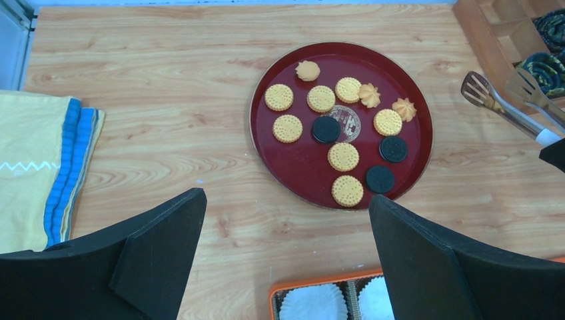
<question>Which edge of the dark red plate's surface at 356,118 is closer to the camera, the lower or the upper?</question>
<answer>Lower.</answer>
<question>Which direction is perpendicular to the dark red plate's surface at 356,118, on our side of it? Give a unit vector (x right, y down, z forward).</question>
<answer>(0.04, -0.31, -0.95)</answer>
